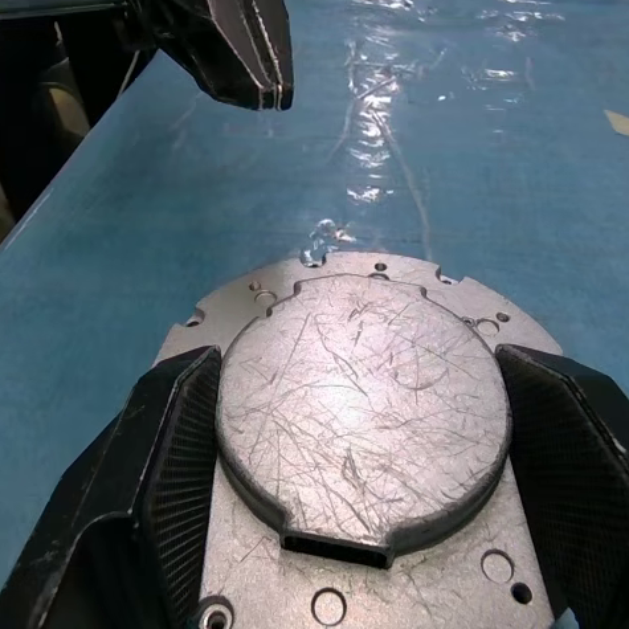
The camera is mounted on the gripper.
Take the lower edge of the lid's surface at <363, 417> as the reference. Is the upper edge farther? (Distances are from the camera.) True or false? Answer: true
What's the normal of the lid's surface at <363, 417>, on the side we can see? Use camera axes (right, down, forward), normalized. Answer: (0.00, -0.73, -0.68)
